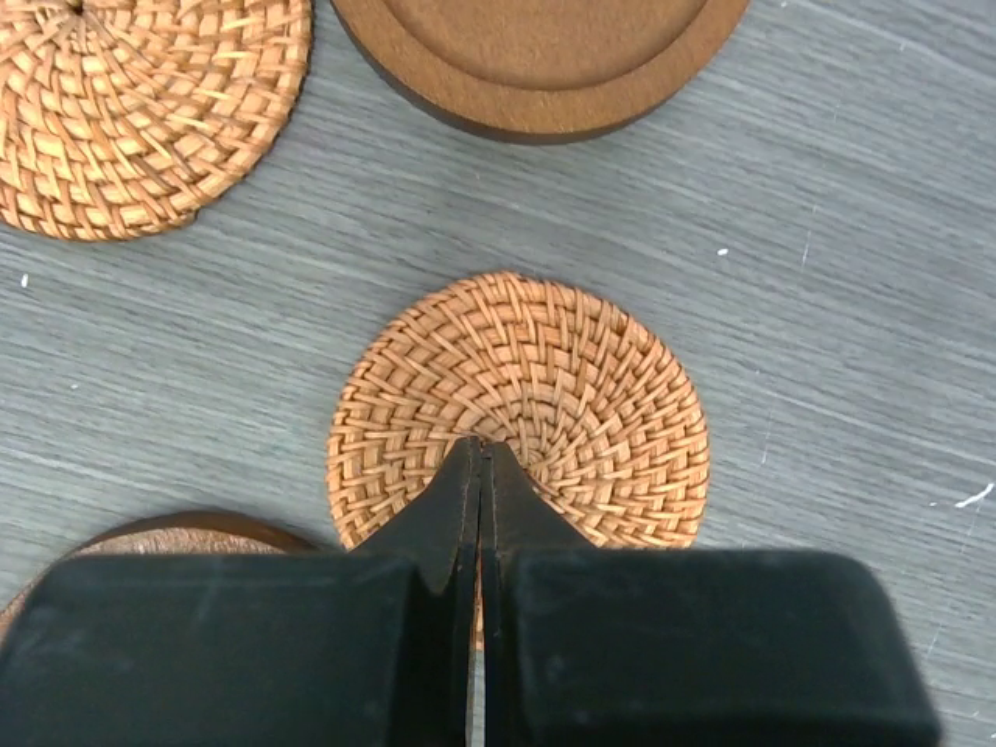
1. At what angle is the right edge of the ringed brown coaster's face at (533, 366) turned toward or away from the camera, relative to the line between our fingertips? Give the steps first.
Normal (right, down, forward): (0.06, 0.07, -1.00)
Line between the fingertips: (1.00, 0.00, 0.01)
Result: Away by 3°
